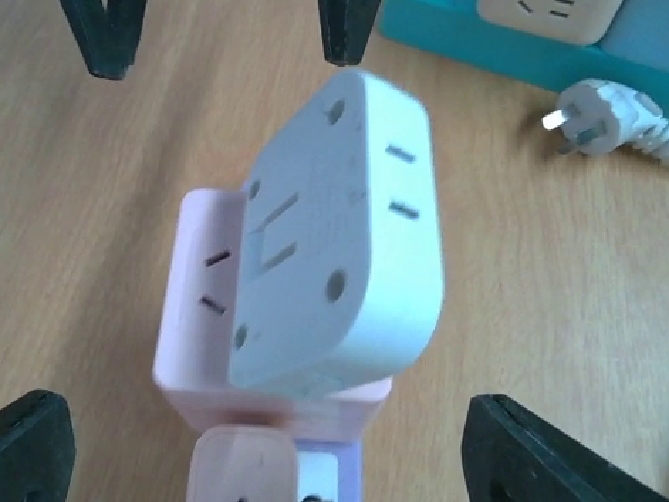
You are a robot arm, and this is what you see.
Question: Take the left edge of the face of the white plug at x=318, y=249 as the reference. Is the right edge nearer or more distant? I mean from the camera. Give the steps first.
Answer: Normal (right, down, forward): (-0.80, -0.28, -0.53)
Result: Nearer.

